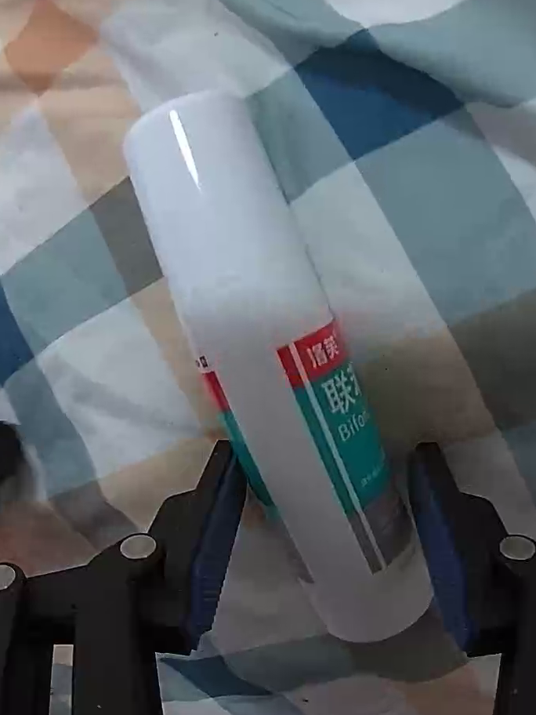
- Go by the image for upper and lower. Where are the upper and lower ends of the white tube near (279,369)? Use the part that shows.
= (177,99) and (393,634)
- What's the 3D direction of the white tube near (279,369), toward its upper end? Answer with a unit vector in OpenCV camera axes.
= (-0.37, -0.93, -0.07)
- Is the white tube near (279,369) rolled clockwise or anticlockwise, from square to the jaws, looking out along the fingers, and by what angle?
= anticlockwise by 22 degrees
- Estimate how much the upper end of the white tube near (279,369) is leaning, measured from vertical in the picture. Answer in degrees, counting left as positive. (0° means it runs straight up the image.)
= 22
